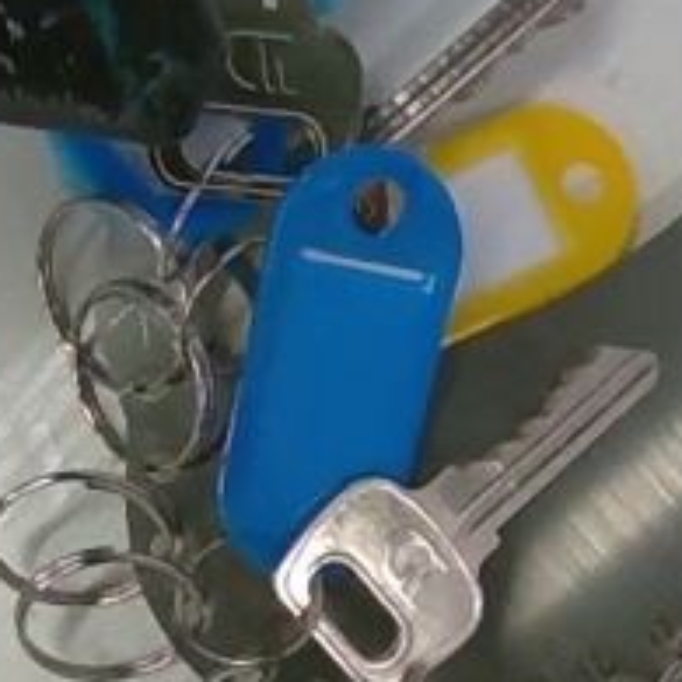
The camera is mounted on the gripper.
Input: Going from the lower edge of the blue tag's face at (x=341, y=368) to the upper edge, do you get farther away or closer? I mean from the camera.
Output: closer
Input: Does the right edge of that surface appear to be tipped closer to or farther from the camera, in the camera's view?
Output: farther
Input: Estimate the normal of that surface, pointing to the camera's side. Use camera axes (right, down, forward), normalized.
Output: x=0.23, y=0.14, z=-0.96
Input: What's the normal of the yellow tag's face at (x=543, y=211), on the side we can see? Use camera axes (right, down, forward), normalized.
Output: x=-0.01, y=-0.21, z=-0.98
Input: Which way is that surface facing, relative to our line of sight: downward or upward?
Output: up
